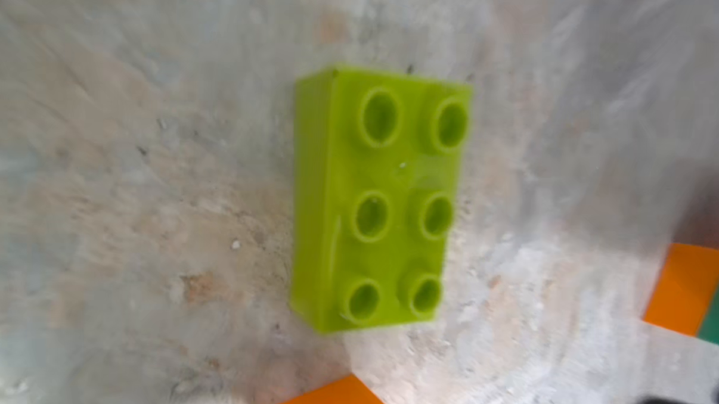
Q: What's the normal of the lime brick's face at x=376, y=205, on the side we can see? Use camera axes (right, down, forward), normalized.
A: x=0.43, y=0.06, z=-0.90
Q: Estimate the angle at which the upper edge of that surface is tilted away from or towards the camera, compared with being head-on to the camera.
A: Towards by 4 degrees
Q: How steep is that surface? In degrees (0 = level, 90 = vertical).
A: 5 degrees
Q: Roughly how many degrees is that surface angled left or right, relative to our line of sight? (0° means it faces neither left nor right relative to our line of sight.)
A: Right by 28 degrees
